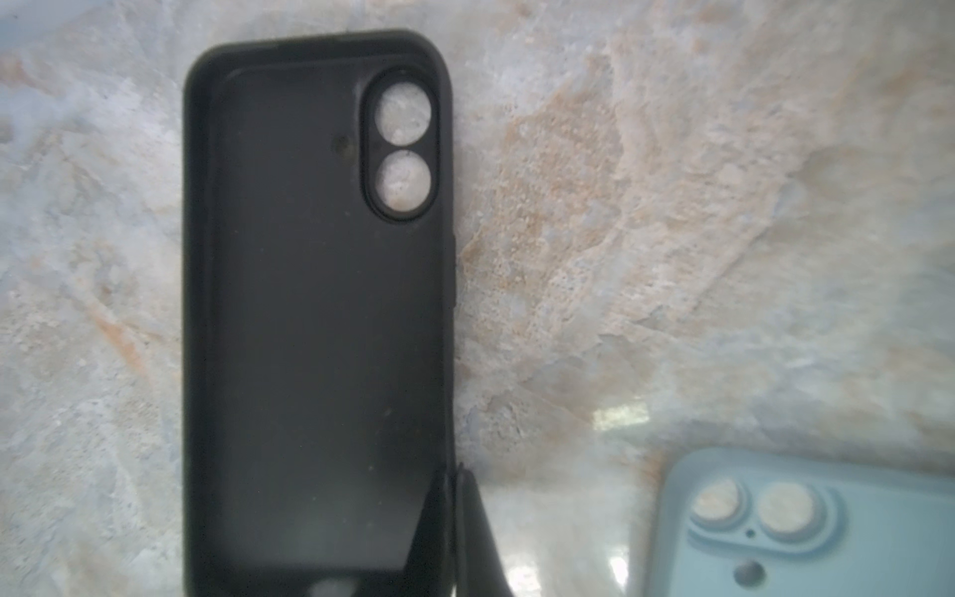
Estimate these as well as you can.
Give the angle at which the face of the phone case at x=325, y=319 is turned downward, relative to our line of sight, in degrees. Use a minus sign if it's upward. 6
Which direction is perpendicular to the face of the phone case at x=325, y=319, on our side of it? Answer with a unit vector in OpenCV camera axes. (-0.06, 0.04, -1.00)
